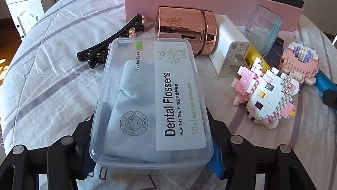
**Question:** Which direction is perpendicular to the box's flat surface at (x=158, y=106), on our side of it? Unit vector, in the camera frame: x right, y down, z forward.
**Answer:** [0.16, -0.54, -0.83]

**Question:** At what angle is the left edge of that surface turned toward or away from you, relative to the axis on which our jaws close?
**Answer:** 4 degrees toward me

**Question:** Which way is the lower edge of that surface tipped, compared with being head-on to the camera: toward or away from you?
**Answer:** toward me

